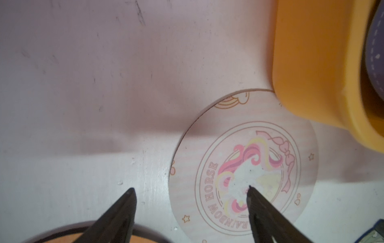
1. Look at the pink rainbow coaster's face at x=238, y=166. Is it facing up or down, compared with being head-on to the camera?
down
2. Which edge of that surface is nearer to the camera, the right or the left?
left
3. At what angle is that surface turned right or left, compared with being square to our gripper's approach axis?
right by 11 deg
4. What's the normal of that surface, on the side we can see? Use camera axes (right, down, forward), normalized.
x=0.20, y=0.19, z=-0.96
